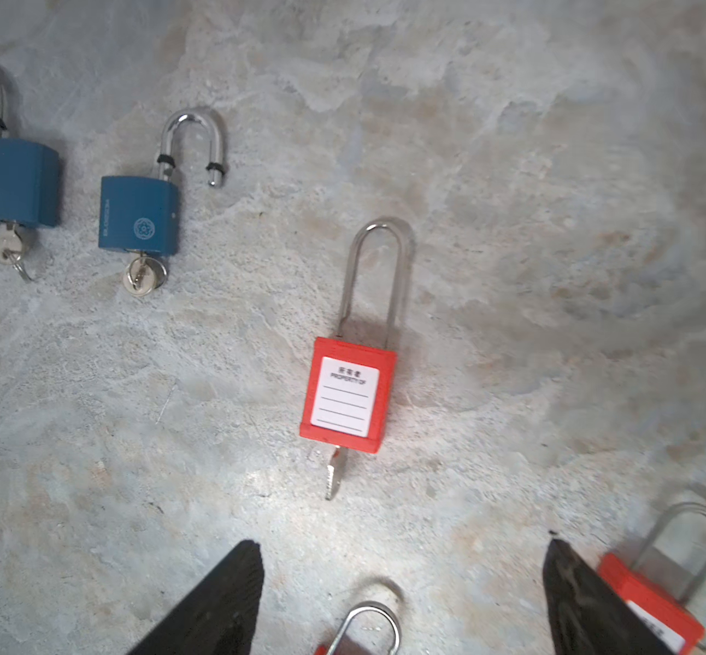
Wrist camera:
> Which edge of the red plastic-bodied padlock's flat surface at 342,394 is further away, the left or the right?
Left.
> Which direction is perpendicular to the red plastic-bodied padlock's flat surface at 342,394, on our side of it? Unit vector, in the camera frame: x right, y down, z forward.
x=-0.21, y=-0.07, z=-0.97
